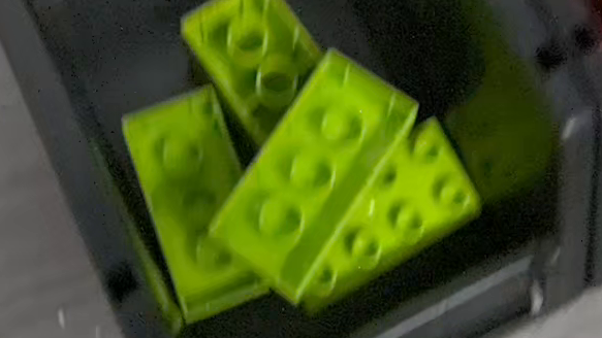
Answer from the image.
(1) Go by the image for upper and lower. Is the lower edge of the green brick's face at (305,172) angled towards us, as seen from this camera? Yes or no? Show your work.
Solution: Normal (right, down, forward): [0.01, -0.25, -0.97]
Result: yes
